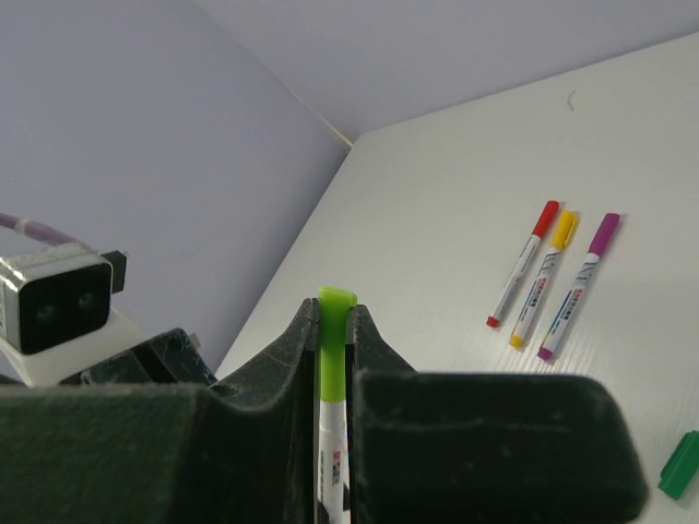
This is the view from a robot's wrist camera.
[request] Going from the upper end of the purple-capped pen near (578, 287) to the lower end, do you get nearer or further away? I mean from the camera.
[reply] Nearer.
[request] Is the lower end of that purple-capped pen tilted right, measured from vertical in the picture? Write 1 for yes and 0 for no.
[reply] 0
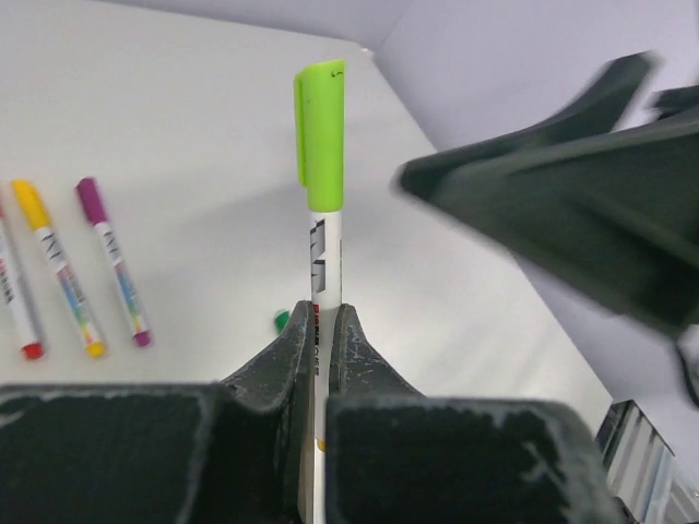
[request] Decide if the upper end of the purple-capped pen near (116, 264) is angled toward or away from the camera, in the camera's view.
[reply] Away.
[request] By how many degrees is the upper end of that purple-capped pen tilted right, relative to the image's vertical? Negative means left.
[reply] -21
